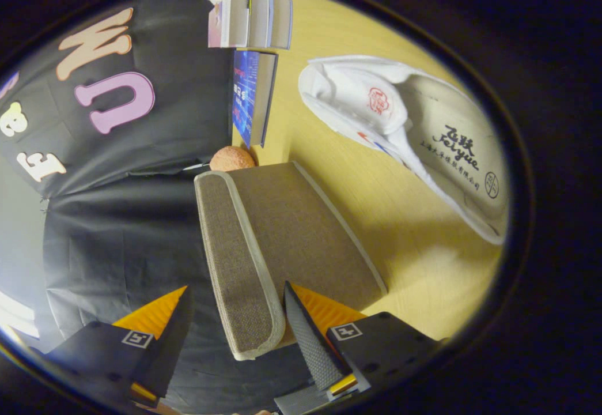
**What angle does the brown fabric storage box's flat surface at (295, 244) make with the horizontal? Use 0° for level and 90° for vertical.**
85°

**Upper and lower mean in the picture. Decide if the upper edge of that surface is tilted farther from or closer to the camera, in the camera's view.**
farther

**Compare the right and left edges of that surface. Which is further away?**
the right edge

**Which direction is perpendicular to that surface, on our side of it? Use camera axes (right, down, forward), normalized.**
(0.33, -0.66, -0.67)

